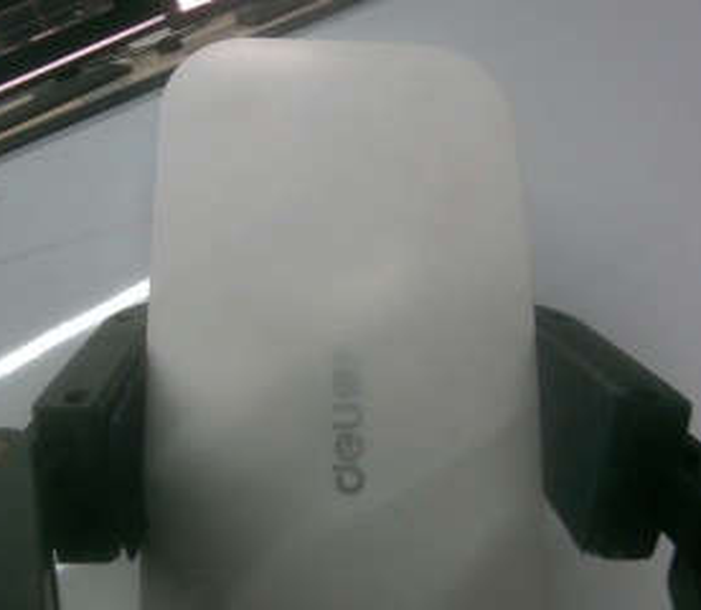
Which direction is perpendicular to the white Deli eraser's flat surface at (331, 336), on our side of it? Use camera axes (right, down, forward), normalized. (0.17, -0.18, -0.97)
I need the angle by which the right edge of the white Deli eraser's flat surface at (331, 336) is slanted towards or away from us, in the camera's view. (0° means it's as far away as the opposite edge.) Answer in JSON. {"direction": "away", "degrees": 8}
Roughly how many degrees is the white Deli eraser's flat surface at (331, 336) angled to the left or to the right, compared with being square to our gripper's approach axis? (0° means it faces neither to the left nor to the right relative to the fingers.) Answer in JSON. {"direction": "right", "degrees": 3}
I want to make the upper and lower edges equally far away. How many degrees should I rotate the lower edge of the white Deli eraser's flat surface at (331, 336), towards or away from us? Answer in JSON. {"turn": "away", "degrees": 7}
